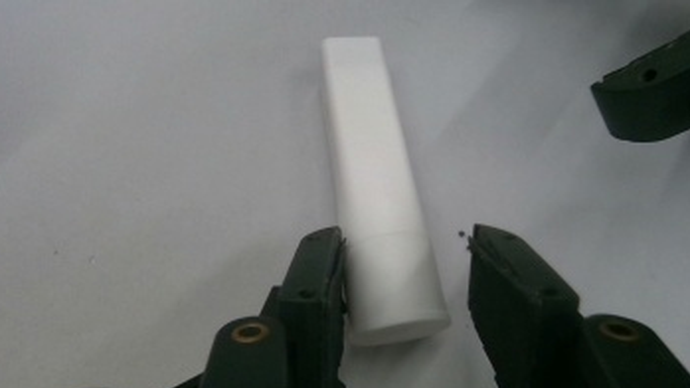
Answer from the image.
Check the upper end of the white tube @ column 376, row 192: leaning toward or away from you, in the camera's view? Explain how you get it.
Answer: Ends: upper column 349, row 34; lower column 401, row 341
Axis, lower to upper (right, down, forward): [-0.11, -0.86, 0.50]
Result: Away from me
